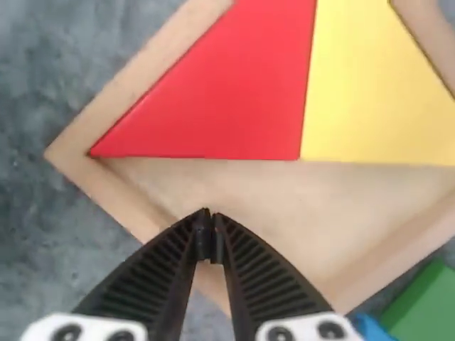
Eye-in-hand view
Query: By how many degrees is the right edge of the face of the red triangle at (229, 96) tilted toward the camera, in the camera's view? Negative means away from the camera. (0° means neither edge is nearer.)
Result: -3
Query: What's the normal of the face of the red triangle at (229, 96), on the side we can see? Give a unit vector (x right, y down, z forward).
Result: x=0.05, y=0.29, z=-0.96
